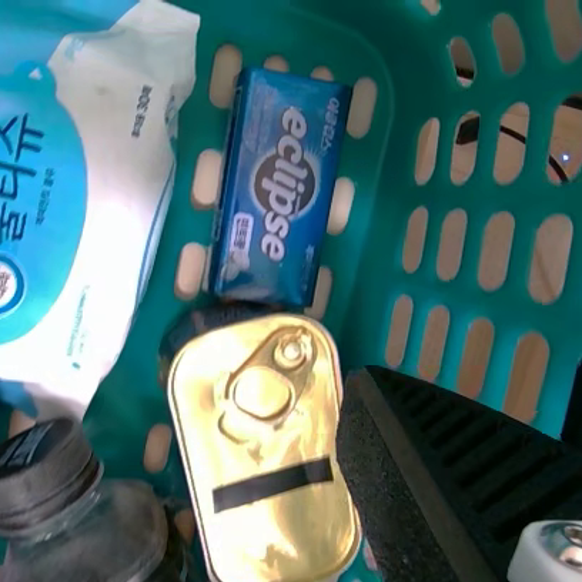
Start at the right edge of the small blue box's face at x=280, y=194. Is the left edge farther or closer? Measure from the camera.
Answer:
Closer
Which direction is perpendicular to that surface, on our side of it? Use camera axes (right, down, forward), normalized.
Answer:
(0.31, 0.10, -0.95)
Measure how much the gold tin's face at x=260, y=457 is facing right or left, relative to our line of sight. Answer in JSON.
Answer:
{"direction": "right", "degrees": 19}
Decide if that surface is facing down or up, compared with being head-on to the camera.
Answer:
Down
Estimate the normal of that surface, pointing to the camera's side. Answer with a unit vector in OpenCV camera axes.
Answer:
(0.35, 0.15, -0.93)
